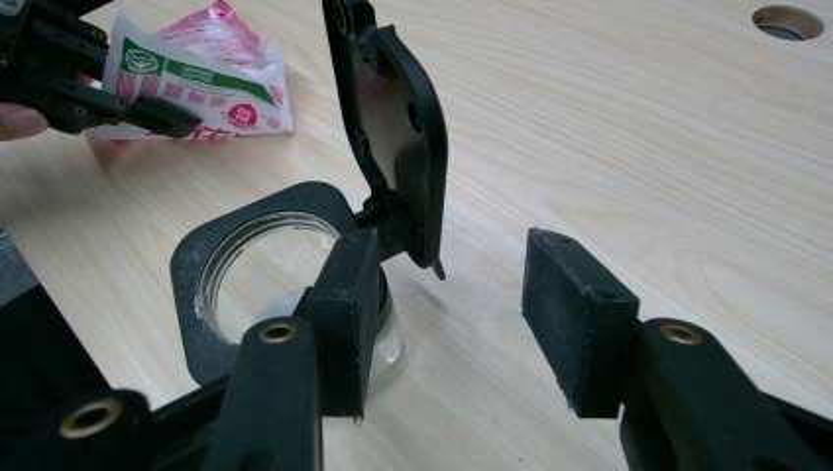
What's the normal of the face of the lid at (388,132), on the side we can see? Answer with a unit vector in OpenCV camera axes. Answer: [-0.90, 0.37, -0.23]
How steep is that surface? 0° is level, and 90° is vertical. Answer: 86 degrees
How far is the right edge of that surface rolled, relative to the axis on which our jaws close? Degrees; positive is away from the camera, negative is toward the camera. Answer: -64
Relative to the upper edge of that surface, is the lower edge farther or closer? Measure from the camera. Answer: farther
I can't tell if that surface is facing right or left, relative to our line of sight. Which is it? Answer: left
